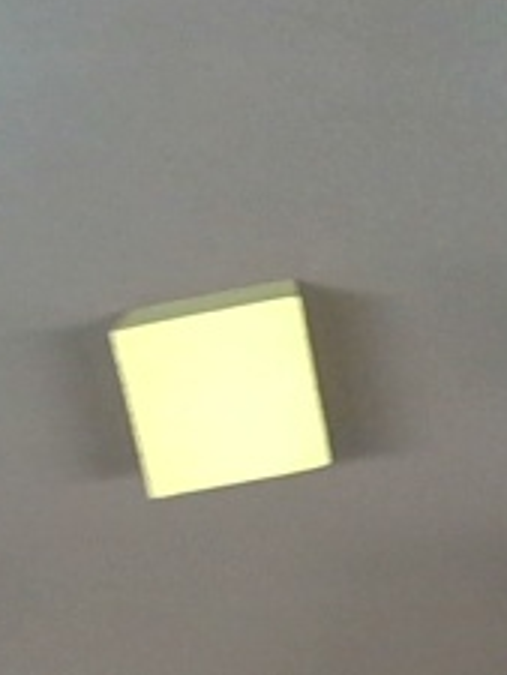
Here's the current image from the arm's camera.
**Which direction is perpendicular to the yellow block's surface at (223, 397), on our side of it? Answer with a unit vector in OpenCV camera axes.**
(0.01, 0.12, -0.99)

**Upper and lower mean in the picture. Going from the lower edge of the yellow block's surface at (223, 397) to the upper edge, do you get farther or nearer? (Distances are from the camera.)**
Nearer.

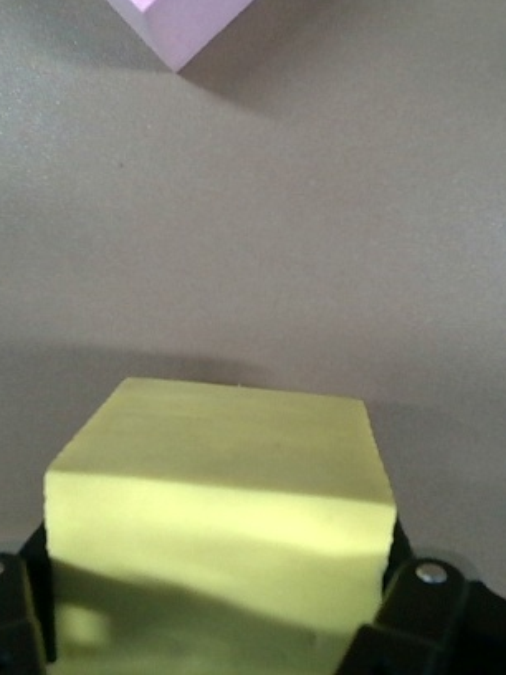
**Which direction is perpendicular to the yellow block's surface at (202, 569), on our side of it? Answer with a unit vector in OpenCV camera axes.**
(-0.04, 0.23, -0.97)

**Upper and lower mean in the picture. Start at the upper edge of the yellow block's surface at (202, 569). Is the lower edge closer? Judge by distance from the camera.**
No.

